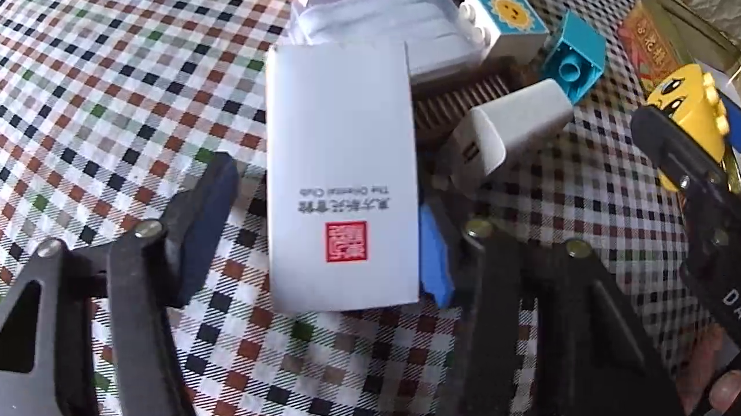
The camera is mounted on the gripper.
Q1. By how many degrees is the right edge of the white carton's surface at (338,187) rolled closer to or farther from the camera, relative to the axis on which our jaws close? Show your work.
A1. Normal (right, down, forward): (0.19, 0.08, -0.98)
Line between the fingertips: (0.98, -0.03, 0.17)
Result: farther by 1°

